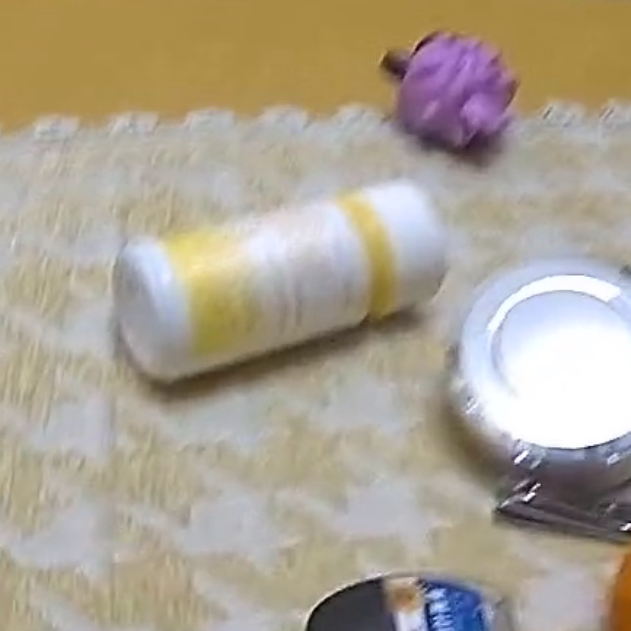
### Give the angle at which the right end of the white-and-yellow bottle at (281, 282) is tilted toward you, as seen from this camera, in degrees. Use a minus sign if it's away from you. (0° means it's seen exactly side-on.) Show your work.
Ends: right (447, 227); left (116, 337)
Axis, left to right (right, down, forward): (0.84, -0.30, 0.45)
Result: -26

